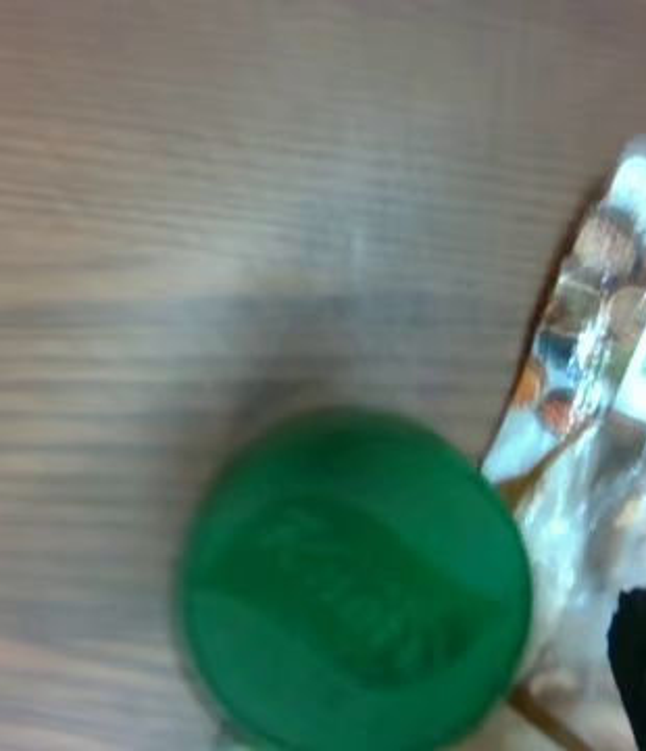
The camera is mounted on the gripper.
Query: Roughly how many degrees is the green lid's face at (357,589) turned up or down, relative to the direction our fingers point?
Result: Up by 21 degrees.
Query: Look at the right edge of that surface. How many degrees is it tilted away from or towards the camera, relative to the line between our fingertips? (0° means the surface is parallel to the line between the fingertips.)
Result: Away by 1 degree.
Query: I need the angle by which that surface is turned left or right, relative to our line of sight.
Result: Right by 6 degrees.
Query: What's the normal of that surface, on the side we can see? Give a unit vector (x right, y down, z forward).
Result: [0.05, 0.06, -1.00]
